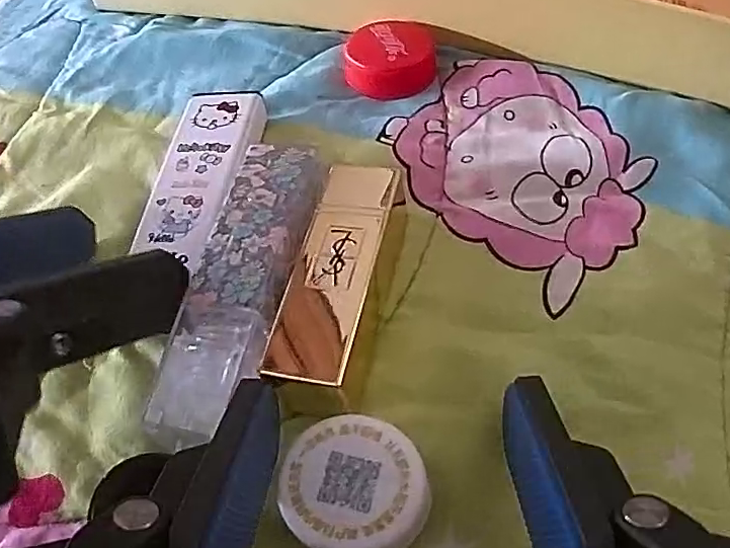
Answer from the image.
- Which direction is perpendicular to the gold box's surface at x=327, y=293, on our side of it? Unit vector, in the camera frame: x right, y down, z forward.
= [-0.16, -0.54, -0.82]
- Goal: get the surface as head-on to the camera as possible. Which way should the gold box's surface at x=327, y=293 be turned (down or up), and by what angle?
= turn it 32° down
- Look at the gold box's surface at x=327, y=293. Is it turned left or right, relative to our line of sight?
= left
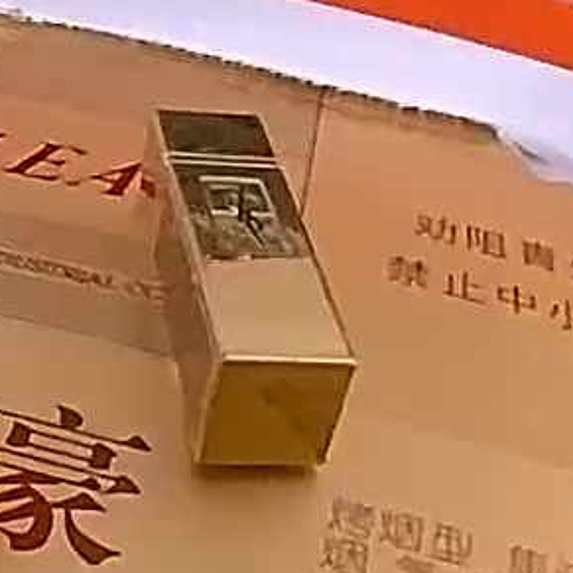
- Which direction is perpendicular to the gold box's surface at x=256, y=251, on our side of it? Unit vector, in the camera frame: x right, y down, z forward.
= [0.14, -0.78, -0.61]
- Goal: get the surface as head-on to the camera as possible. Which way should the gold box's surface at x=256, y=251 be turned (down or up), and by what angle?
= turn it 53° down
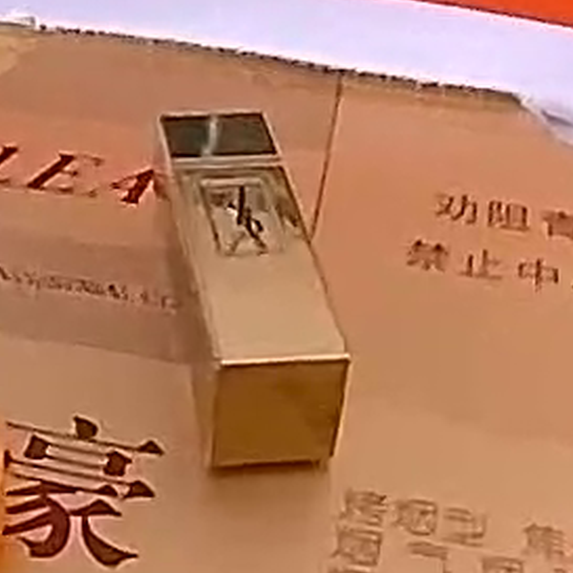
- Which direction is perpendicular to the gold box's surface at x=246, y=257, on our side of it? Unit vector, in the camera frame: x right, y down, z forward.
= [0.02, -0.77, -0.64]
